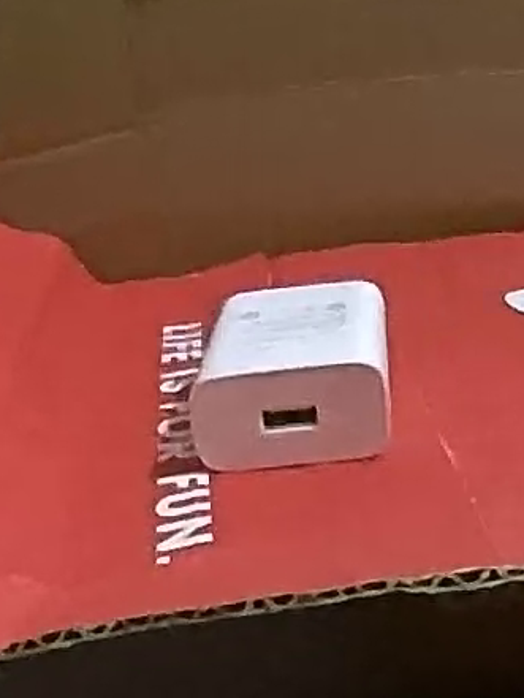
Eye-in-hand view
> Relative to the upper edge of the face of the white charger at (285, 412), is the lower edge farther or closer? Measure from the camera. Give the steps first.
Normal (right, down, forward): (-0.09, 0.32, -0.94)
Result: Farther
